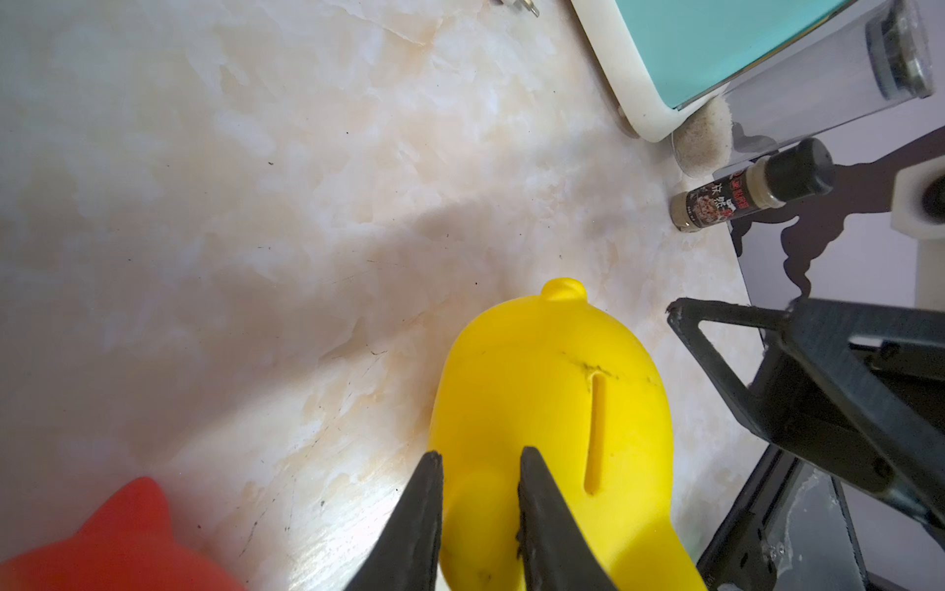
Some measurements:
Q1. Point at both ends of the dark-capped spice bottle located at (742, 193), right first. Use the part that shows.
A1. (832, 159) and (671, 219)

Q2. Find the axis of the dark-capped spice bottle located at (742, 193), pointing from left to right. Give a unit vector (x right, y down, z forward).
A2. [0.45, -0.15, -0.88]

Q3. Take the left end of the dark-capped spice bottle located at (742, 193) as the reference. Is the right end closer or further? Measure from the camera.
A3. closer

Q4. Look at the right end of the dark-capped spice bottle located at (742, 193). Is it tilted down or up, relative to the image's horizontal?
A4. up

